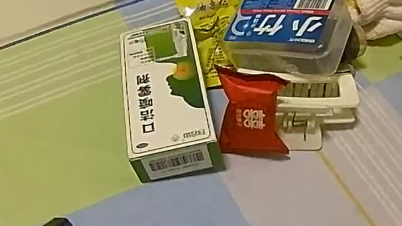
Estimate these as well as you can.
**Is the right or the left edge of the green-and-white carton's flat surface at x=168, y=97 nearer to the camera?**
The right edge

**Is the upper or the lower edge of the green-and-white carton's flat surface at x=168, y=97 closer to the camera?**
The lower edge

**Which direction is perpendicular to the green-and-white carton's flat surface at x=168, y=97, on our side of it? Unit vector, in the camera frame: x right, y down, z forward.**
[-0.15, -0.58, -0.80]

